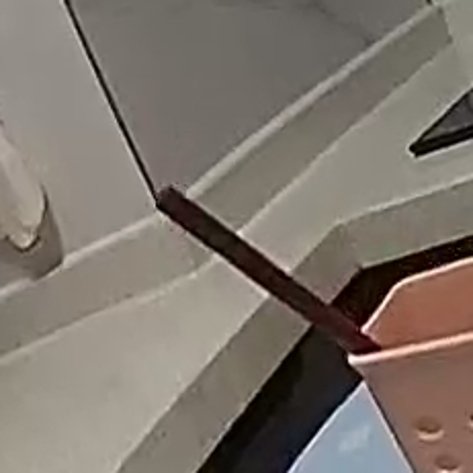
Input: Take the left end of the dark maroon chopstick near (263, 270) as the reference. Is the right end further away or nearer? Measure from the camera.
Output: further away
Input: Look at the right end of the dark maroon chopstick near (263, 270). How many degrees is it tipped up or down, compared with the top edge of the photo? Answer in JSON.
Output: {"direction": "down", "degrees": 36}
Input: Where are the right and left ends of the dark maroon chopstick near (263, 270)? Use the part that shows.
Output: (373, 351) and (155, 190)
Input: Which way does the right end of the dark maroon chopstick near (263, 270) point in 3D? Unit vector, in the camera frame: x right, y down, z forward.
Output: x=0.79, y=0.58, z=0.18
